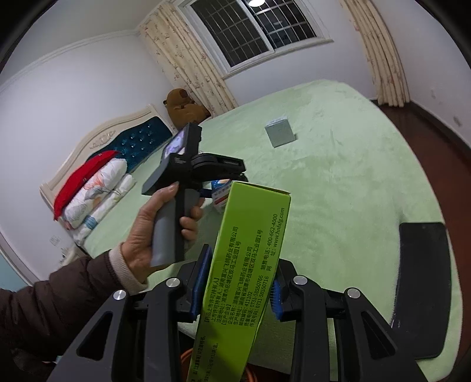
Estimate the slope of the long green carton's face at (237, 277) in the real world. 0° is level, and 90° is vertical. 53°
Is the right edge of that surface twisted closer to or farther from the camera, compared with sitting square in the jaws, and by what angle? farther from the camera by 4°
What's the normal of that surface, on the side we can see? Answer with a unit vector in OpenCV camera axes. (0.07, -0.24, -0.97)
